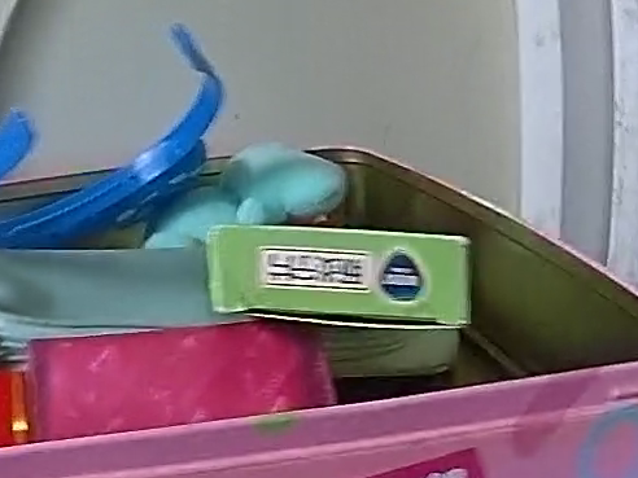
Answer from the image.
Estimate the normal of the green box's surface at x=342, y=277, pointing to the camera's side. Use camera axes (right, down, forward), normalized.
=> x=0.15, y=-0.09, z=-0.98
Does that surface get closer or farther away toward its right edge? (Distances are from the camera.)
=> farther away
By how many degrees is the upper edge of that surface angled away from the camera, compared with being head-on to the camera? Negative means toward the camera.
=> 3
